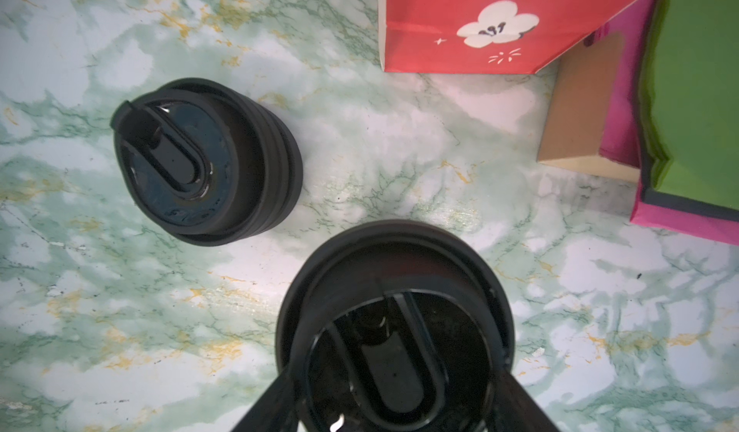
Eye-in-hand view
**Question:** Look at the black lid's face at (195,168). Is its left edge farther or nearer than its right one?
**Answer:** farther

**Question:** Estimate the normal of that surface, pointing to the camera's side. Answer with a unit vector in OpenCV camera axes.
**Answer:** [-0.17, 0.13, -0.98]

